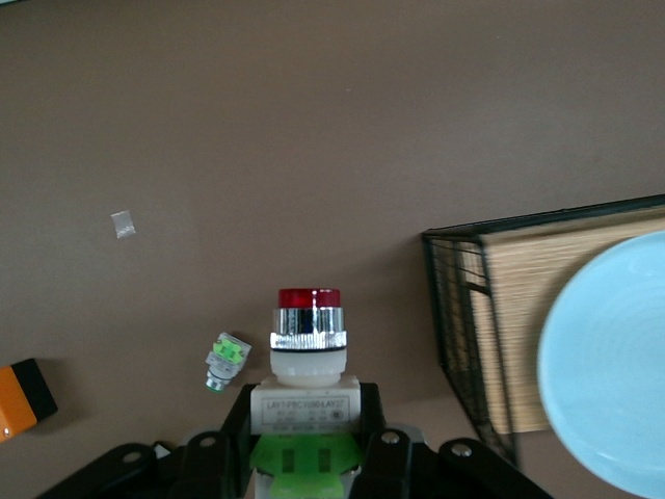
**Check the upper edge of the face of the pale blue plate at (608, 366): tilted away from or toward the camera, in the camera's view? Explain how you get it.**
Normal (right, down, forward): (-0.06, 0.08, -1.00)
Result: toward

